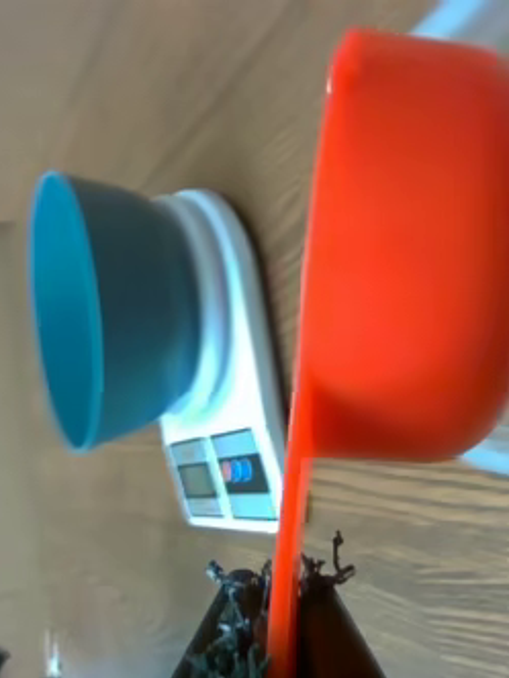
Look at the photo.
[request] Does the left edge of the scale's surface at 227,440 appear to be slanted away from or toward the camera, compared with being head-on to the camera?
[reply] away from the camera
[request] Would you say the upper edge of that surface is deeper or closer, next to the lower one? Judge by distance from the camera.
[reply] closer
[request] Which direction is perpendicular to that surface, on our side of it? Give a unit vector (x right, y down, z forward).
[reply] [-0.85, 0.18, -0.50]
